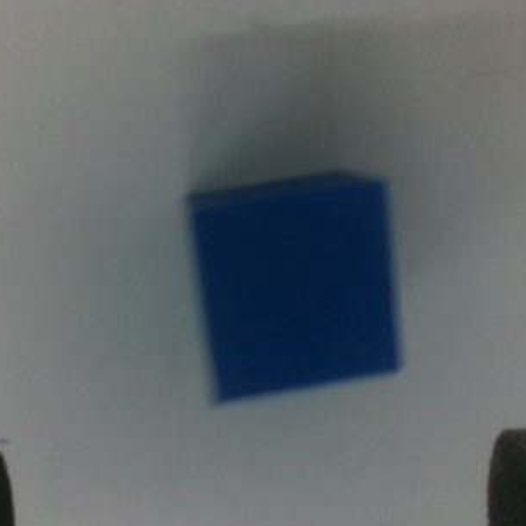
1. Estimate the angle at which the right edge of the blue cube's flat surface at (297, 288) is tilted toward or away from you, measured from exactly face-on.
8 degrees away from me
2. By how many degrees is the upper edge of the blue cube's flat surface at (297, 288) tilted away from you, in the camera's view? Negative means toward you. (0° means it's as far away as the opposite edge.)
-12
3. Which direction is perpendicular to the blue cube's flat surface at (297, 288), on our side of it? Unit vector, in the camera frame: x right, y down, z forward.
x=0.09, y=0.17, z=-0.98
